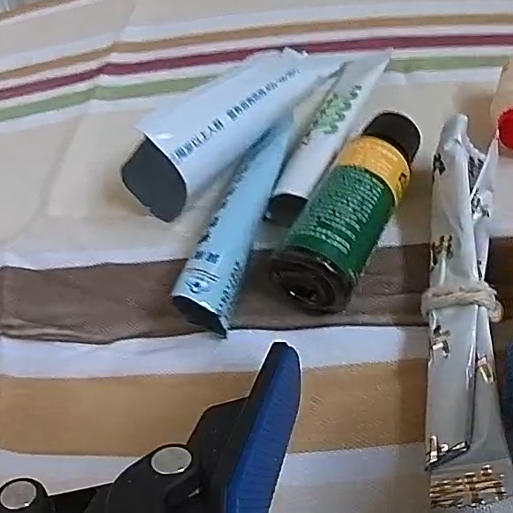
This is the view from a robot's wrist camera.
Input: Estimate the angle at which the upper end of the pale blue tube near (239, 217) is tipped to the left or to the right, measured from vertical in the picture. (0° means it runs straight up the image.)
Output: Right by 23°.
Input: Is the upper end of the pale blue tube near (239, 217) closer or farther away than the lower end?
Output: Farther away.
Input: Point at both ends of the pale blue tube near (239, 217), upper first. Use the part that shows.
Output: (287, 111) and (194, 325)
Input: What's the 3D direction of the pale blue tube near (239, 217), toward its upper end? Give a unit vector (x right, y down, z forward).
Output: (0.27, -0.72, 0.64)
